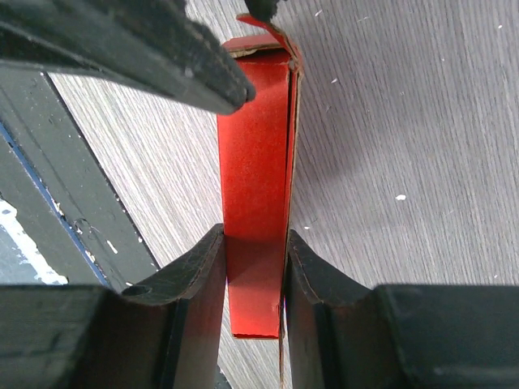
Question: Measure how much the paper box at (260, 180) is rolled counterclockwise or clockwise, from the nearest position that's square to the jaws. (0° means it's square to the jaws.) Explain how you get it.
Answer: Ends: upper (273, 17); lower (249, 337)
Axis, lower to upper (right, down, forward): [0.07, -0.87, -0.49]
Fingers: [0.01, -0.77, 0.64]
Result: 4 degrees clockwise.

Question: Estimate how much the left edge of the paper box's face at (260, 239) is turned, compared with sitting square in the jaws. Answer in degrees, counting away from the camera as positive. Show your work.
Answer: Normal (right, down, forward): [-0.15, 0.45, -0.88]
Line between the fingertips: [1.00, 0.01, 0.00]
Result: 8

